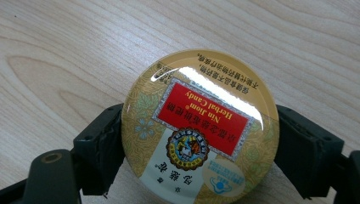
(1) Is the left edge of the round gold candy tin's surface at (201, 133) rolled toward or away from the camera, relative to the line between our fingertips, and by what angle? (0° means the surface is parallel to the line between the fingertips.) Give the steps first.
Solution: Normal (right, down, forward): [-0.03, -0.07, -1.00]
Line between the fingertips: [1.00, 0.01, 0.01]
Result: 2 deg away.
